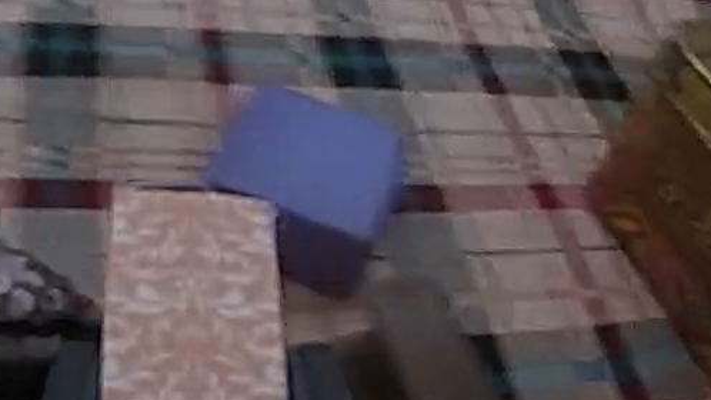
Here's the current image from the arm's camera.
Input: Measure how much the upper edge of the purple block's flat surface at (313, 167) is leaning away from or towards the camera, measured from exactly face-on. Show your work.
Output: Normal (right, down, forward): (0.27, -0.68, -0.68)
Result: away by 46 degrees
